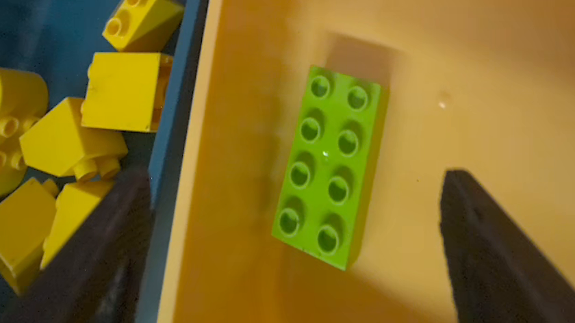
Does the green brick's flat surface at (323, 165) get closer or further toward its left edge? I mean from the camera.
Further.
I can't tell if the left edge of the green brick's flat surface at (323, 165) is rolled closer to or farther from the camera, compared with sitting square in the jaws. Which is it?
Farther from the camera.
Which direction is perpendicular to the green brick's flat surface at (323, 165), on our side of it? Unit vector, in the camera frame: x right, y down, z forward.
x=-0.37, y=0.02, z=-0.93
